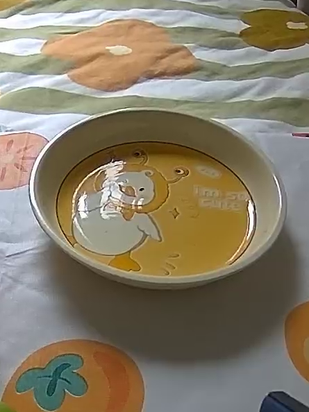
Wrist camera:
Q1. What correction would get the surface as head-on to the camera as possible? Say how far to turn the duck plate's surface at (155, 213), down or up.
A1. Turn it down by 44°.

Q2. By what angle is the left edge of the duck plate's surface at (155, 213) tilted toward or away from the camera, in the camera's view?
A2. Toward by 6°.

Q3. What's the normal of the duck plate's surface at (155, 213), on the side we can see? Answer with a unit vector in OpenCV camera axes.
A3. [0.07, -0.71, -0.70]

